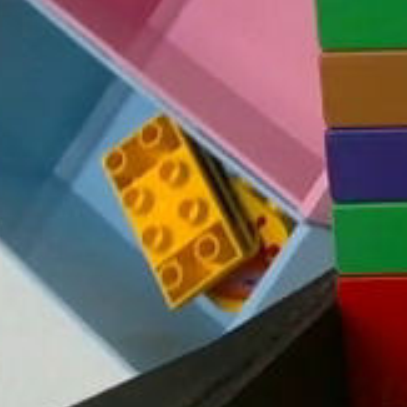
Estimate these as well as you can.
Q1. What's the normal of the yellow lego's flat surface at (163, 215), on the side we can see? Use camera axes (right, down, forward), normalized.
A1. x=-0.60, y=-0.14, z=-0.78

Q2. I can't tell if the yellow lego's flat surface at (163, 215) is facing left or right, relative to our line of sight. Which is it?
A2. left

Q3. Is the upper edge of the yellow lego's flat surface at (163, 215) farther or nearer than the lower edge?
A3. farther

